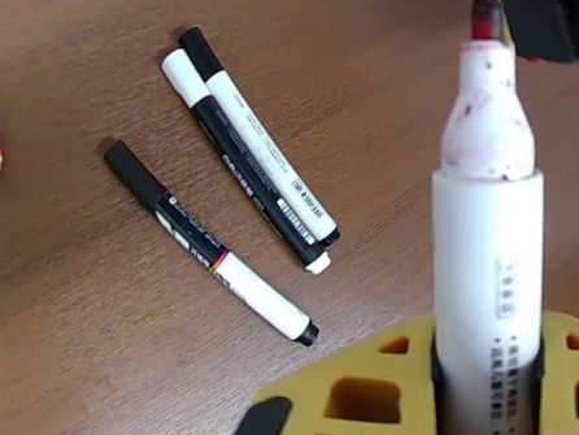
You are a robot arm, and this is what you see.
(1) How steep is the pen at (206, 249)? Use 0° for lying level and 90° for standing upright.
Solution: 1°.
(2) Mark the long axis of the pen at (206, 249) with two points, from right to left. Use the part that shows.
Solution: (314, 340) and (109, 147)
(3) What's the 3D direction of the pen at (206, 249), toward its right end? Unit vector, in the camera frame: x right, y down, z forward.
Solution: (0.74, 0.66, 0.10)
